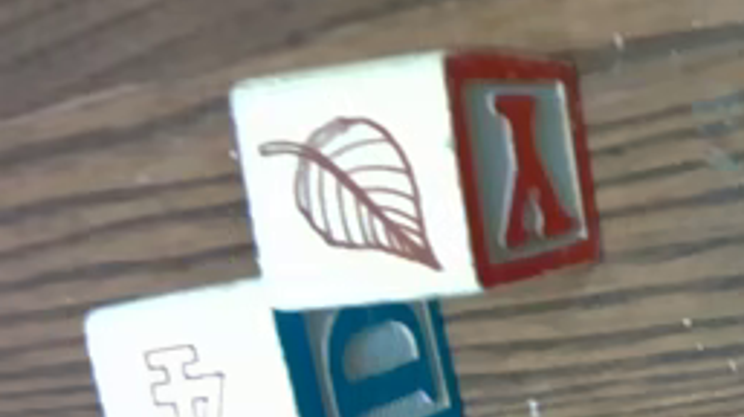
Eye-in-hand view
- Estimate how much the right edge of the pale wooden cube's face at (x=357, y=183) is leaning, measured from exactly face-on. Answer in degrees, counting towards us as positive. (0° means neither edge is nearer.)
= 41
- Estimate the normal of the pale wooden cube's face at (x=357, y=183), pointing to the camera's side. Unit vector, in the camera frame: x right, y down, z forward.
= [-0.65, 0.09, -0.76]
